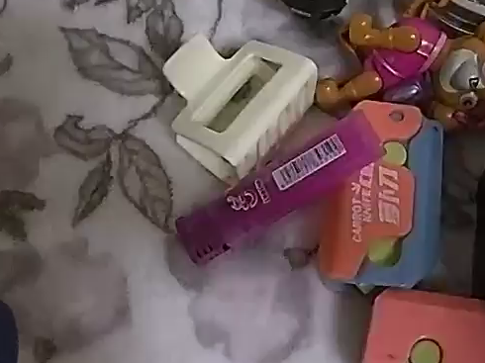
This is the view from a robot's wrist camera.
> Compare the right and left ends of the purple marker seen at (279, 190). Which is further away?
the left end
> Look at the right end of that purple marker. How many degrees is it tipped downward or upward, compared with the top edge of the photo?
31° upward
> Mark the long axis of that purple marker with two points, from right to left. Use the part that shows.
(375, 133) and (184, 246)
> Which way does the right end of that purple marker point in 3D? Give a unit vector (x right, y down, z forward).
[0.84, -0.50, -0.22]
